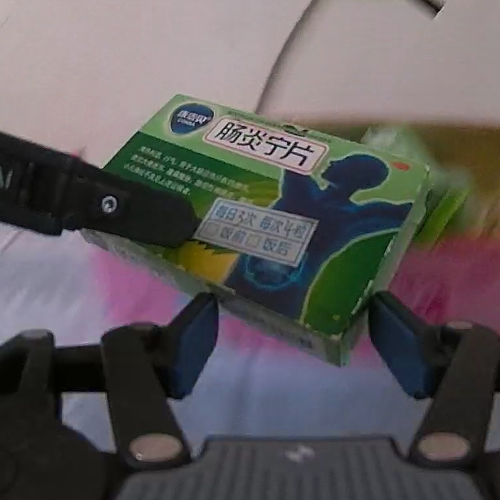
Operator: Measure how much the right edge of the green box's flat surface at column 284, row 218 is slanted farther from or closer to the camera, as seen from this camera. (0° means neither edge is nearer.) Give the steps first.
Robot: Normal (right, down, forward): [-0.15, -0.52, -0.84]
Result: 6° closer
